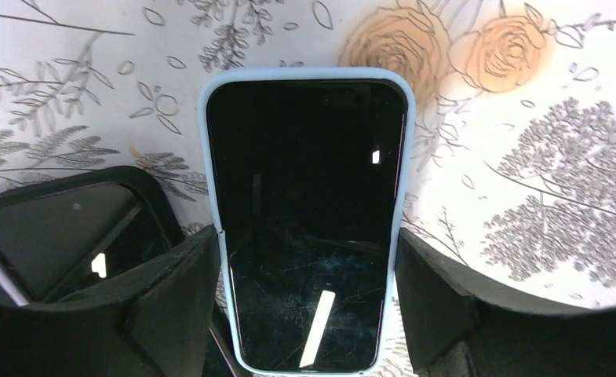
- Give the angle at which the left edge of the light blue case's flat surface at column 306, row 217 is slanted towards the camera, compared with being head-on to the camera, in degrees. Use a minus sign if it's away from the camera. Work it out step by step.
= Normal (right, down, forward): (-0.03, 0.42, -0.91)
Result: -2
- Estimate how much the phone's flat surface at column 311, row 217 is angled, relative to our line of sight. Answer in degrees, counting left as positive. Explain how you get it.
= Normal (right, down, forward): (-0.03, 0.42, -0.91)
Result: 1
